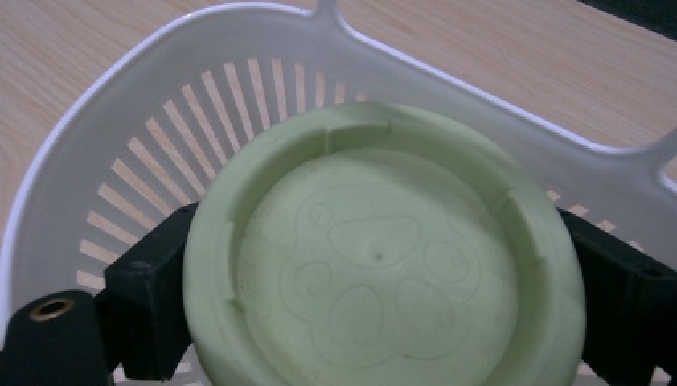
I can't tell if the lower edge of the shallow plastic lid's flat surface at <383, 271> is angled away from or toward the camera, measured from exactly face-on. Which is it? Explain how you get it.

Normal (right, down, forward): x=0.02, y=-0.45, z=-0.89
Result: toward

